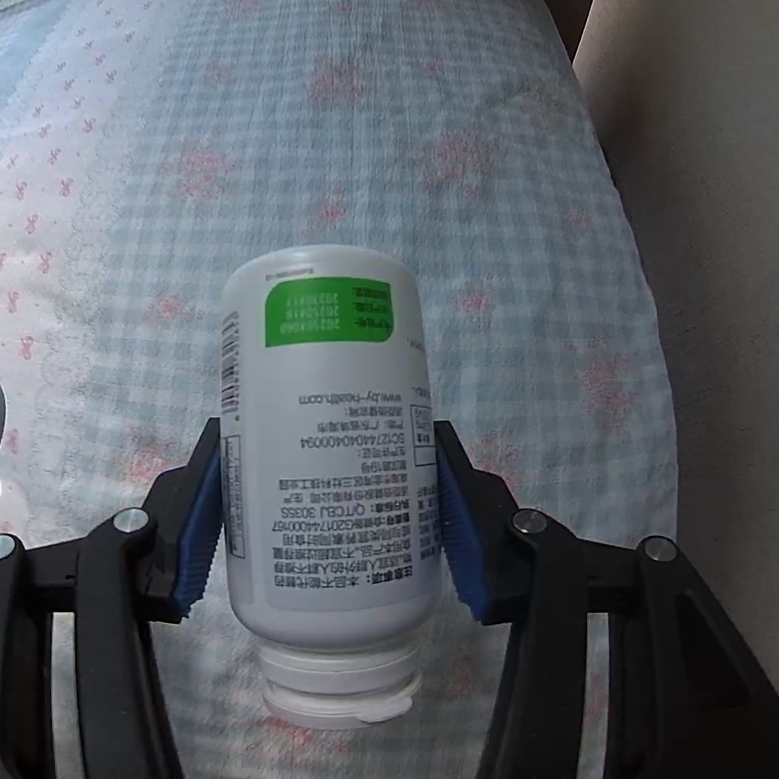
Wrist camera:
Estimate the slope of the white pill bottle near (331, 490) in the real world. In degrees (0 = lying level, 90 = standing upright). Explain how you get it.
Ends: upper (309, 246); lower (354, 727)
Axis, lower to upper (right, down, forward): [-0.12, -0.99, 0.13]
Up: [0.09, -0.18, -0.98]
Result: 3°.
